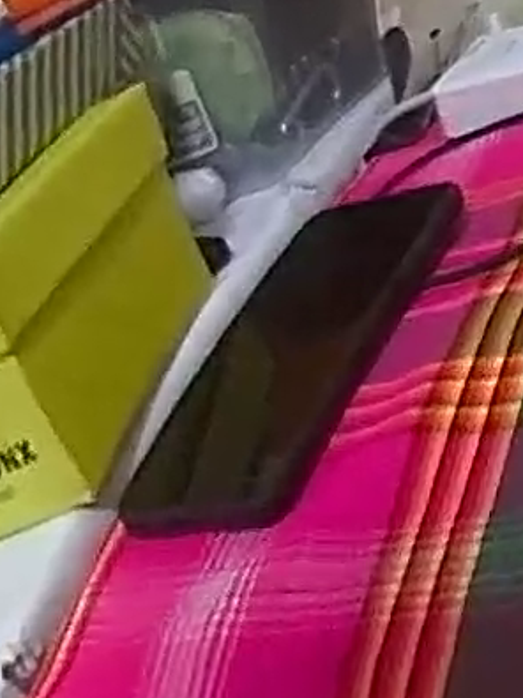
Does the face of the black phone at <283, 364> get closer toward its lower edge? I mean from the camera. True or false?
true
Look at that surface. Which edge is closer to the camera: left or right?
the right edge
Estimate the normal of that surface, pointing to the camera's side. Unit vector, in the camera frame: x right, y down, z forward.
(-0.49, -0.76, -0.43)
